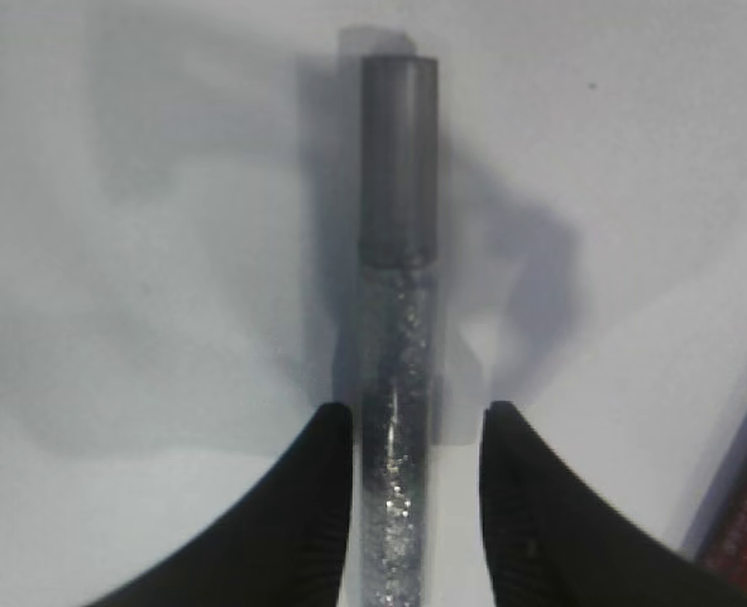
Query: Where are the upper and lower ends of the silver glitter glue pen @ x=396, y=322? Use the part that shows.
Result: x=401, y=56 and x=390, y=606
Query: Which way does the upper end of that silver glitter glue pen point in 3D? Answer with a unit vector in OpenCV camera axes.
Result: [0.01, -0.95, -0.30]
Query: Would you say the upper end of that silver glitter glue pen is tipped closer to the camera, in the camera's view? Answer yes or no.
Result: Yes
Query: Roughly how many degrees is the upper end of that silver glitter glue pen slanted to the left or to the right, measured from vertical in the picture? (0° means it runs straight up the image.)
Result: Right by 1 degree
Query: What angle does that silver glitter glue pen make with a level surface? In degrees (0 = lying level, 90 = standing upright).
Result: 6 degrees
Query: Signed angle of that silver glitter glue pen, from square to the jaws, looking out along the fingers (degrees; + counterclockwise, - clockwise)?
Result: -1
